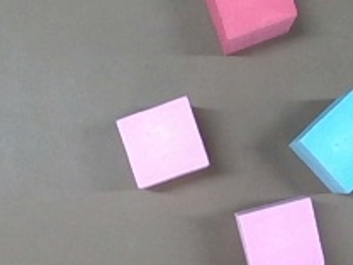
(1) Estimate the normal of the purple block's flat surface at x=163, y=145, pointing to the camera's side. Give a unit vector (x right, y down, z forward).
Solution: (-0.02, -0.09, -1.00)
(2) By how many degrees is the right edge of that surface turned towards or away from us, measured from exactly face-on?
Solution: Towards us by 2 deg
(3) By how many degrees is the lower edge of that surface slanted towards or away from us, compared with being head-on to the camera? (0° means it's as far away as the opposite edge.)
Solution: Towards us by 4 deg
